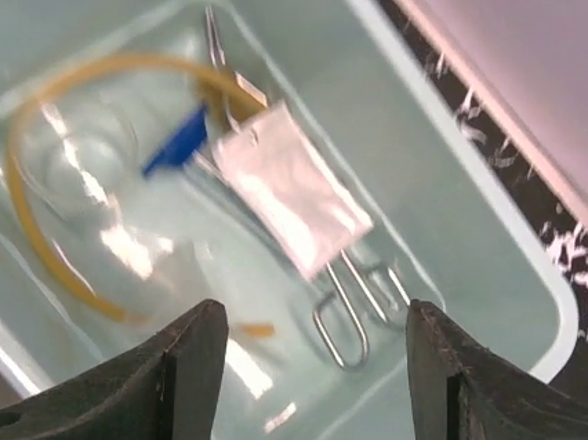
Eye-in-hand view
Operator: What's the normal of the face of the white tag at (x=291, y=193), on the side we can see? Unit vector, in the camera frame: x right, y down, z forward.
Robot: x=0.26, y=-0.21, z=-0.94
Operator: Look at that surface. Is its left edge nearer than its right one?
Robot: yep
